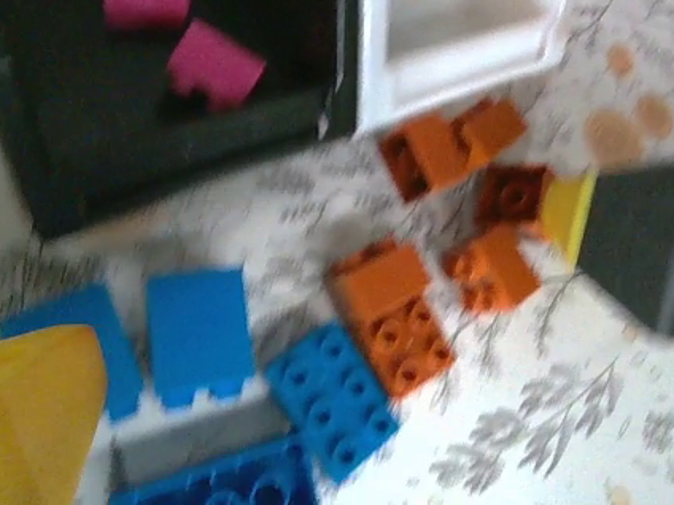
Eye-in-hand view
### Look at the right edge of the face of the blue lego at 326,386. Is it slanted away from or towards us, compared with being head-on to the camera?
away

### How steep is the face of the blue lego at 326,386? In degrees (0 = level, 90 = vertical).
2 deg

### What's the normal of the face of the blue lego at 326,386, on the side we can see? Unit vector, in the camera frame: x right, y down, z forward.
(0.31, -0.17, -0.94)

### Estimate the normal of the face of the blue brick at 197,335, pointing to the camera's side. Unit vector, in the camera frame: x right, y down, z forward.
(0.32, -0.16, -0.93)

